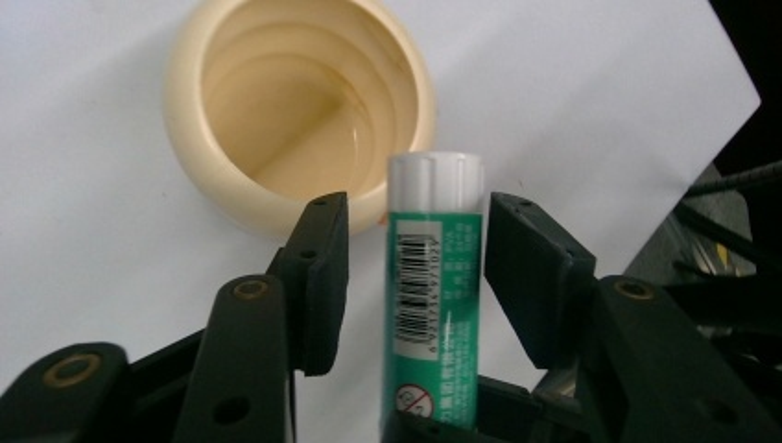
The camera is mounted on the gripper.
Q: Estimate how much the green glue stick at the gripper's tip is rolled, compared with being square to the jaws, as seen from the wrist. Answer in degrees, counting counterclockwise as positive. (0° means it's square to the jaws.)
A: -2
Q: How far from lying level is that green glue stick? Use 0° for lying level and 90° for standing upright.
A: 3°
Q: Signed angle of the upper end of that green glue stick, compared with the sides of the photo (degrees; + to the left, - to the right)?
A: -3
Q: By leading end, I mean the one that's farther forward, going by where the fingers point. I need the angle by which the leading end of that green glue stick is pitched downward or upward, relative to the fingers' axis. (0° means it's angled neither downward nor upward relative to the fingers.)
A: 73° upward
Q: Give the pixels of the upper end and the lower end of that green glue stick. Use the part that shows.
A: (441, 152) and (429, 427)
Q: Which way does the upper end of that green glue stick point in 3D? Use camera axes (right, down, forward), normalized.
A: [0.04, -1.00, -0.02]
